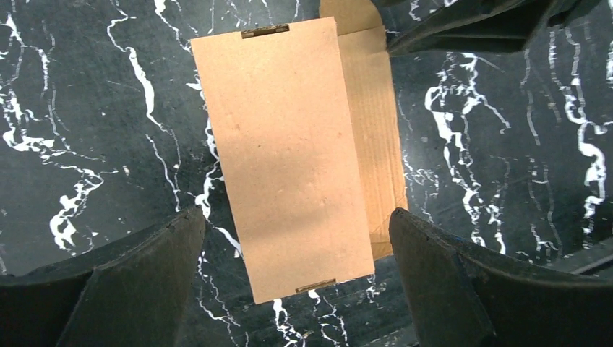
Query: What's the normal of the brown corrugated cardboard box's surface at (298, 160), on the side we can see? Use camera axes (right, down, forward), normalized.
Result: (0.18, 0.16, -0.97)
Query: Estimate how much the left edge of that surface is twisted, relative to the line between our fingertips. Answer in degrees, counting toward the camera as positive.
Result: 9
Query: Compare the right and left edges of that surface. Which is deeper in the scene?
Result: right
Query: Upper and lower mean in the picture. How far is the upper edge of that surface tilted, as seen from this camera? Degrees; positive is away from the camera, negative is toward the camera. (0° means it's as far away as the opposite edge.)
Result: -7
